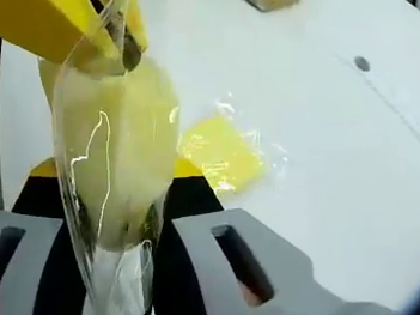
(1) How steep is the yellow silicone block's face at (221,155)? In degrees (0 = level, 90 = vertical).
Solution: 0°
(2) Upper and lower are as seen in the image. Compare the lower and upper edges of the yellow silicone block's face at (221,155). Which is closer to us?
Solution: Lower
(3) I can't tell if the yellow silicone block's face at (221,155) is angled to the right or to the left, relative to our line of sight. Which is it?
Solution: Right
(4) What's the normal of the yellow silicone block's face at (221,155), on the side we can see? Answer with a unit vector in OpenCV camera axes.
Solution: x=0.15, y=-0.45, z=-0.88
